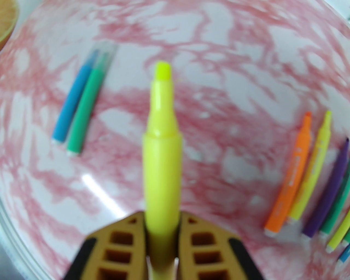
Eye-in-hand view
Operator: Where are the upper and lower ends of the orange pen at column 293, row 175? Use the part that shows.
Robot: column 308, row 111 and column 267, row 235
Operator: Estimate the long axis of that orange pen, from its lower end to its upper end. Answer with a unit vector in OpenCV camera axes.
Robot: [0.39, -0.92, 0.09]
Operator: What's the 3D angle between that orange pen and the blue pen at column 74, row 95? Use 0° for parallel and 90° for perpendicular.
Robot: 5 deg.
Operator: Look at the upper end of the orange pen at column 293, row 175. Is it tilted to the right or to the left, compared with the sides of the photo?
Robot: To the right.
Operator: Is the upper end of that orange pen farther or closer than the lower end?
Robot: Farther.
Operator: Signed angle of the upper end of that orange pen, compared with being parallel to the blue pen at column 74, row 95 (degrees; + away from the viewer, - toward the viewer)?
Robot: 3
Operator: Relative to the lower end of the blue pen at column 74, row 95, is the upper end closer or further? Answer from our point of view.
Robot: Further.
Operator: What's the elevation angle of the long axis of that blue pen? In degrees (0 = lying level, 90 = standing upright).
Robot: 0 deg.
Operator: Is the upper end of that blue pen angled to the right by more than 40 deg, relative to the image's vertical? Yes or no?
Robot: No.
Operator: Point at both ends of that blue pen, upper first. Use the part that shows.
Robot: column 96, row 49 and column 57, row 143
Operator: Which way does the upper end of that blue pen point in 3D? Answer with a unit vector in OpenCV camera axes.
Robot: [0.31, -0.95, 0.09]
